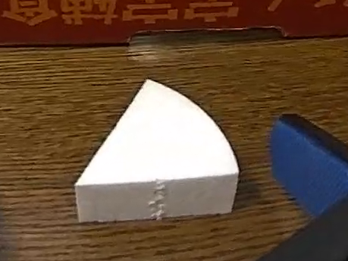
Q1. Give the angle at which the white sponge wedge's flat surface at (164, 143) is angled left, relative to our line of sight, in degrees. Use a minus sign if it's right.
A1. -1

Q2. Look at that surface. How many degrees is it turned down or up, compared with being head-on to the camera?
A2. up by 38°

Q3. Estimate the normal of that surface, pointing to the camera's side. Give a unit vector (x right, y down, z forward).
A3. x=0.03, y=-0.64, z=-0.77

